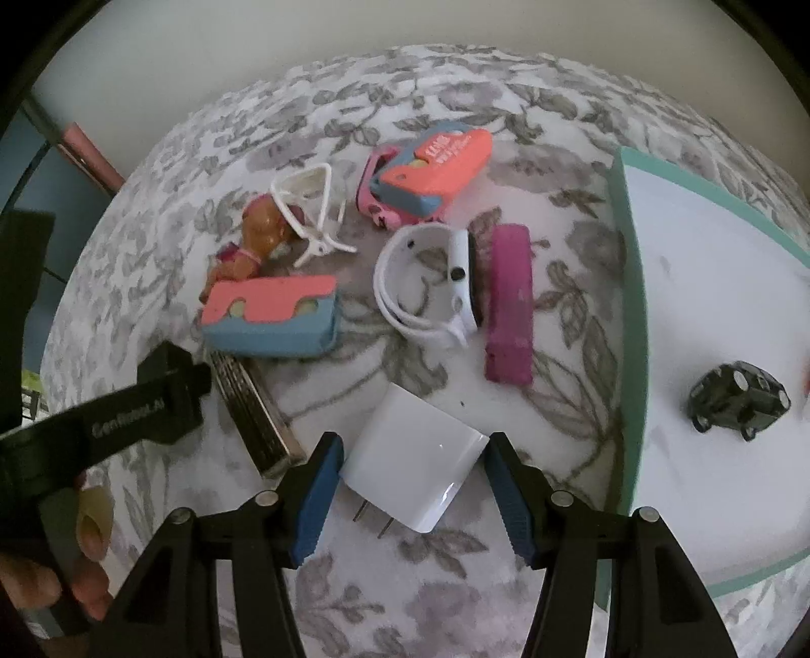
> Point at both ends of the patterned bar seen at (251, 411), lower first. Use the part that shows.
(286, 471) and (221, 347)
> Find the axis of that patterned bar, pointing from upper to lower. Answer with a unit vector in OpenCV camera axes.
[0.62, 0.68, -0.40]
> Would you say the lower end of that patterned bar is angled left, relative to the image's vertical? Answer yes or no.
No
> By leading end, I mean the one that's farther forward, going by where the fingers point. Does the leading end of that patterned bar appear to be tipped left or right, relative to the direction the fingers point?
Left
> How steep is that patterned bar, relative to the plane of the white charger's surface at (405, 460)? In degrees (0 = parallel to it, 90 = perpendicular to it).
2°
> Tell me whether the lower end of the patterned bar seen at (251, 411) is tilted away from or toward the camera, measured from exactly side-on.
Toward
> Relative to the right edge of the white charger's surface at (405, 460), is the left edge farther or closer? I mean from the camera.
Farther
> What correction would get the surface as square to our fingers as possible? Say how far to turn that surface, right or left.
Turn it right by 18°
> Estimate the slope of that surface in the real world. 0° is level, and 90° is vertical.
6°
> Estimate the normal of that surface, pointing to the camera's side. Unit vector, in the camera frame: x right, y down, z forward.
[-0.29, -0.32, -0.90]
